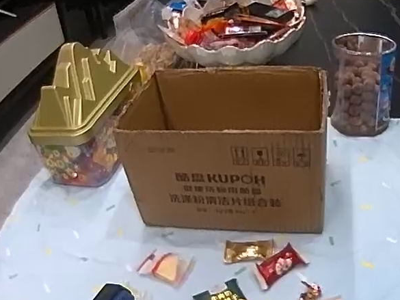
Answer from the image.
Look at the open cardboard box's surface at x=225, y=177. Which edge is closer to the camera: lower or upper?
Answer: upper
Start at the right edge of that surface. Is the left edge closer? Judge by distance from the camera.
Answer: nope
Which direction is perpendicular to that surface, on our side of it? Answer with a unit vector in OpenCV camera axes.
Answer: (-0.25, 0.62, -0.75)
